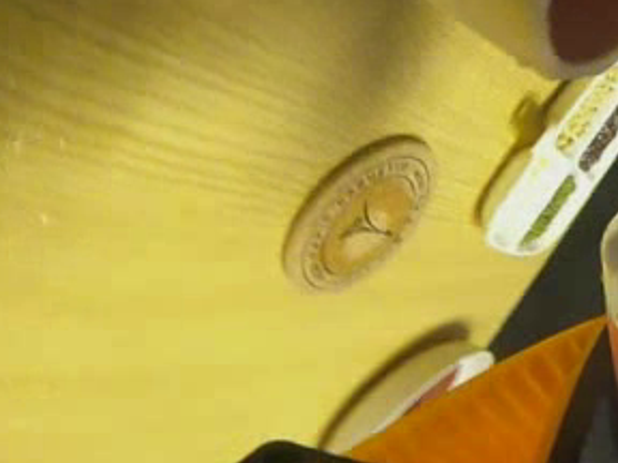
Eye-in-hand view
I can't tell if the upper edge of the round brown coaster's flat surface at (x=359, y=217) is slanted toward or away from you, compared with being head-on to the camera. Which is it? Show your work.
Normal (right, down, forward): x=0.67, y=0.53, z=-0.52
Result: toward
